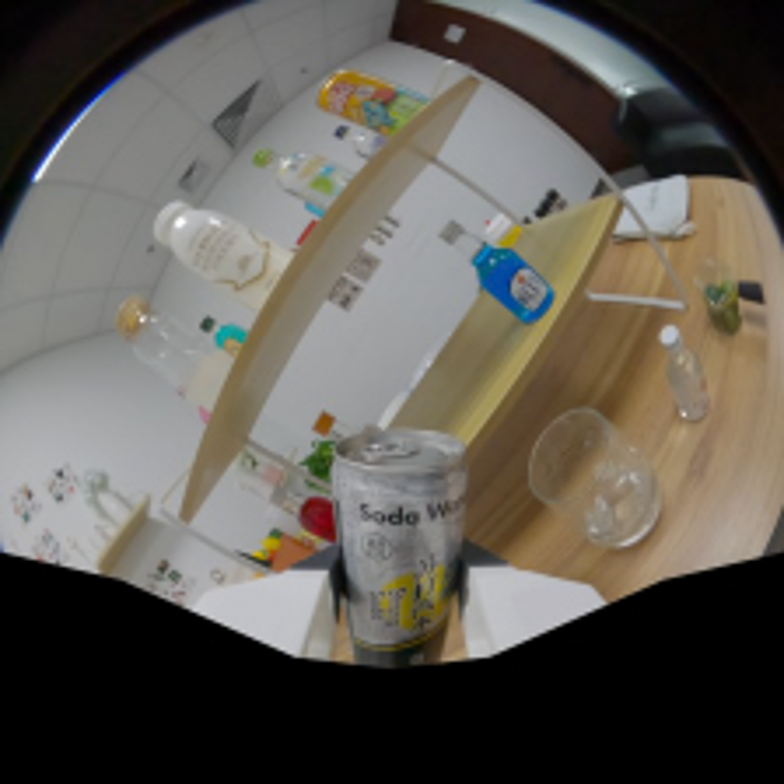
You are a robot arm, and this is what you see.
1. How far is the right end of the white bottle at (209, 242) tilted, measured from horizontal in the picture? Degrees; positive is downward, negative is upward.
28
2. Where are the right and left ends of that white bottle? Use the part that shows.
(263, 272) and (158, 216)
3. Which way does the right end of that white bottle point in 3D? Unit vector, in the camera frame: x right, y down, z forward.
x=0.84, y=0.52, z=0.12
